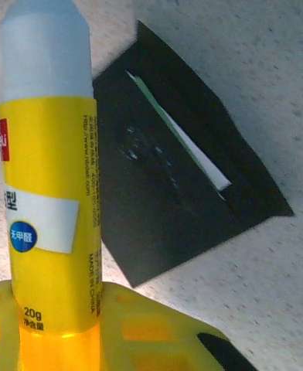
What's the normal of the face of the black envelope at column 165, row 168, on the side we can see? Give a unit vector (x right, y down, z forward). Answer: [-0.18, 0.07, -0.98]
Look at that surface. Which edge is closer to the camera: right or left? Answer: right
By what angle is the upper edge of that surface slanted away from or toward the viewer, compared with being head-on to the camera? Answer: 1 deg toward
